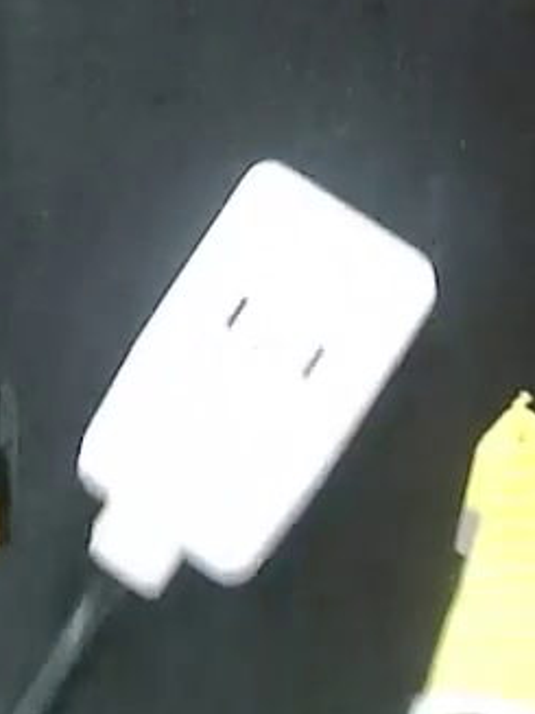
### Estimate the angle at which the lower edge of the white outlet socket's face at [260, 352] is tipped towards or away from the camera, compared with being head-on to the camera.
Towards the camera by 1 degree

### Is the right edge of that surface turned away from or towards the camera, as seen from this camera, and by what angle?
Away from the camera by 8 degrees

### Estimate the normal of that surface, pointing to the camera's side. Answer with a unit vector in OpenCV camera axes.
[0.14, -0.01, -0.99]

